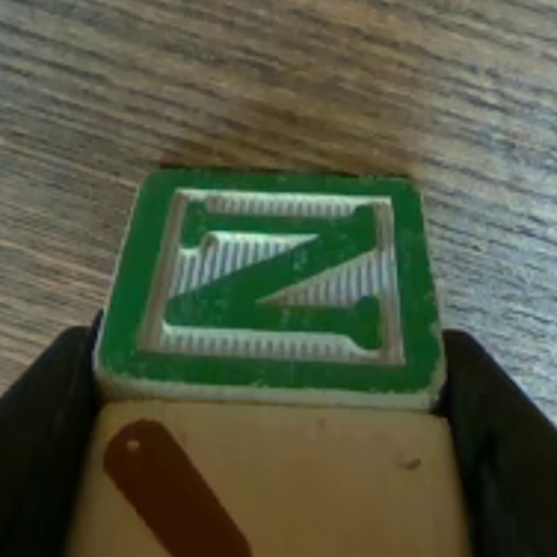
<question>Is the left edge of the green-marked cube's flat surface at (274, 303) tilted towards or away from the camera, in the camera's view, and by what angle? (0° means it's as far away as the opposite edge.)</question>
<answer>4 degrees towards the camera.</answer>
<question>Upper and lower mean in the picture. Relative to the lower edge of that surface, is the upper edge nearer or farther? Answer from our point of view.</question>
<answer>Farther.</answer>
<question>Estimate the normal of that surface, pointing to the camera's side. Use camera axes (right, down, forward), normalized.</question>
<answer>(0.05, -0.75, -0.66)</answer>
